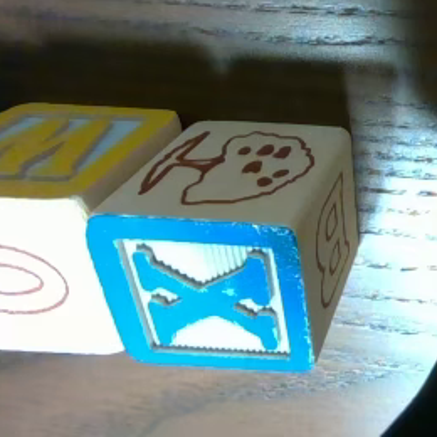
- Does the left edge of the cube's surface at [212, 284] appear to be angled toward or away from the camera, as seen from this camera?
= away
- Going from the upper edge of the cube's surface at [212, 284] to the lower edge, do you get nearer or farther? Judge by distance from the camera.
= farther
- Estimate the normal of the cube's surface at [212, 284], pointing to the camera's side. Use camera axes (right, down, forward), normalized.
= (-0.41, 0.53, -0.74)
